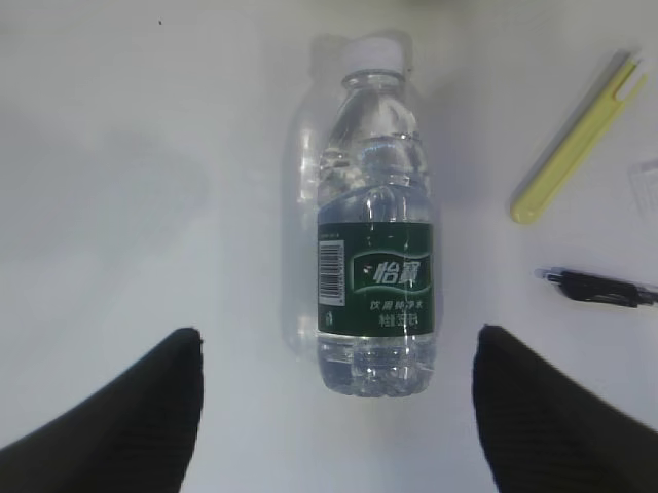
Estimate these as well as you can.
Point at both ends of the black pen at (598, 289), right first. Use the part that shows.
(657, 301) and (543, 277)
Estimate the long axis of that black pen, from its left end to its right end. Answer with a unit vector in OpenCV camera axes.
[0.98, 0.20, 0.07]
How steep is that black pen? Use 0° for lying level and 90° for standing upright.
1 deg
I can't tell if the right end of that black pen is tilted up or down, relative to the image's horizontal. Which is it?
Down
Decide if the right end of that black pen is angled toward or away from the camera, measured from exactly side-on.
Away
